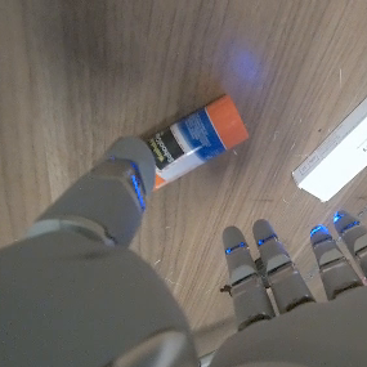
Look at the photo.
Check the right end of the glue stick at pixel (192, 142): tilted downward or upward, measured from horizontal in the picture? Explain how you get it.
Ends: right (238, 113); left (144, 172)
Result: upward
